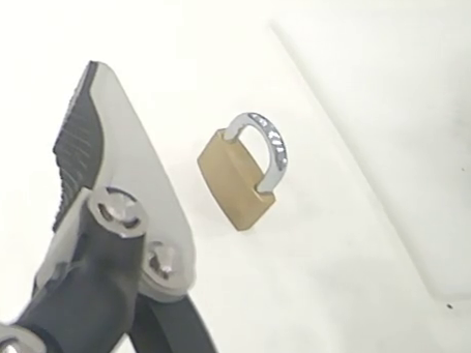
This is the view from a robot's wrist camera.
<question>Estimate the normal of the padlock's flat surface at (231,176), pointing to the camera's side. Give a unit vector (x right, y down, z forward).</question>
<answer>[-0.80, 0.18, -0.58]</answer>
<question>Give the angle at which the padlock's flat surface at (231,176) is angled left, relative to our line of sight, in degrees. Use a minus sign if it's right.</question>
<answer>54</answer>
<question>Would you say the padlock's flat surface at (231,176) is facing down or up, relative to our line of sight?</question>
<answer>Down</answer>
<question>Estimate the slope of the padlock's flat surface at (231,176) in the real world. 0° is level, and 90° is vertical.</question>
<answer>86°</answer>
